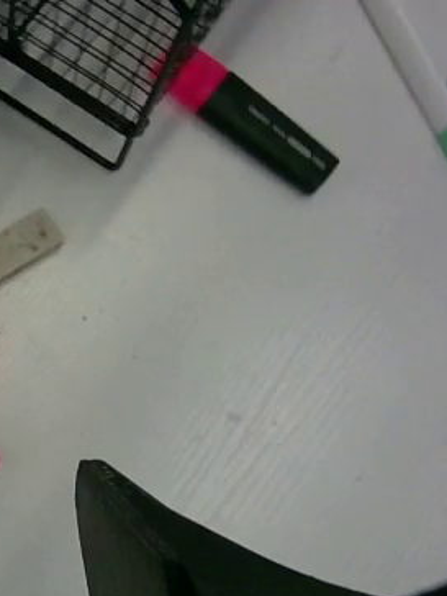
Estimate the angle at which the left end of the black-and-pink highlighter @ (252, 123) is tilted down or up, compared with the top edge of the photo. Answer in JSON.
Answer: {"direction": "up", "degrees": 37}
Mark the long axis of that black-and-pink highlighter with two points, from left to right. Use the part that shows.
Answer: (180, 69) and (325, 179)
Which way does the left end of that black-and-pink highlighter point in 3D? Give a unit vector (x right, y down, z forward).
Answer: (-0.76, -0.63, -0.15)
